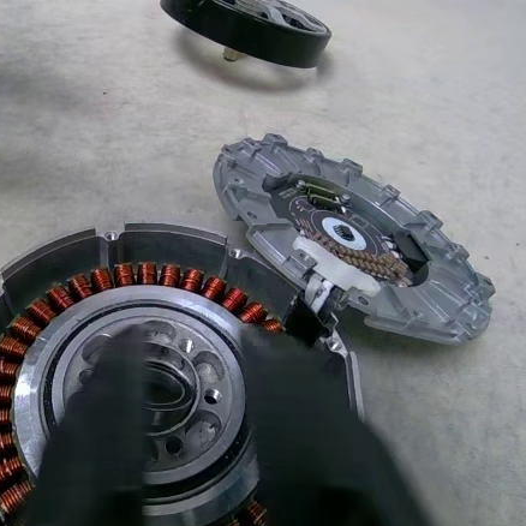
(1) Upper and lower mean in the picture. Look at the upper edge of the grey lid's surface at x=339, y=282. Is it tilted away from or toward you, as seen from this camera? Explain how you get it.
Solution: Normal (right, down, forward): (0.49, -0.72, -0.49)
Result: away from me
